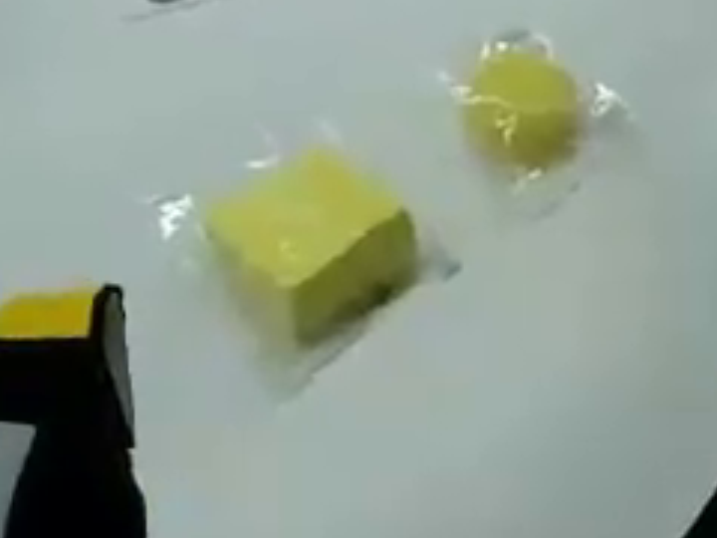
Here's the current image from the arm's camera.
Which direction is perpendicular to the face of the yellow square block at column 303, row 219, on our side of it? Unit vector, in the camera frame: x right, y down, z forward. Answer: [-0.07, -0.65, -0.76]
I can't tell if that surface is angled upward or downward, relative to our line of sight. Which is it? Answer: Up.
